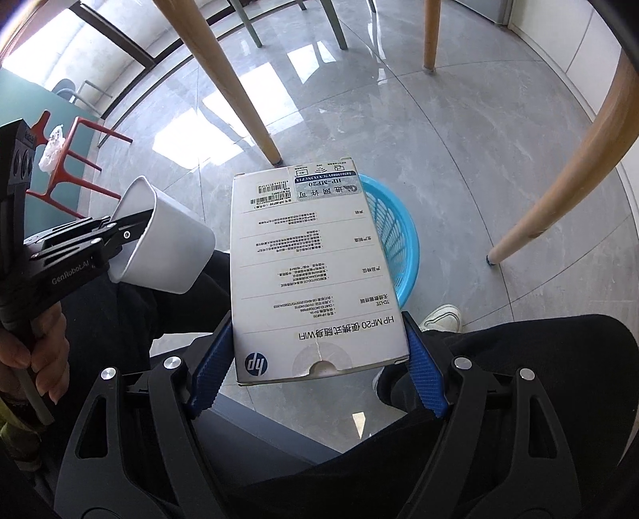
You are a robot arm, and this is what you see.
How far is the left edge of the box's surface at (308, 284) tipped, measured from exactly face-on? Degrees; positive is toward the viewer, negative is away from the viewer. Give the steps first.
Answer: Normal (right, down, forward): x=-0.02, y=-0.40, z=-0.92
Result: -4
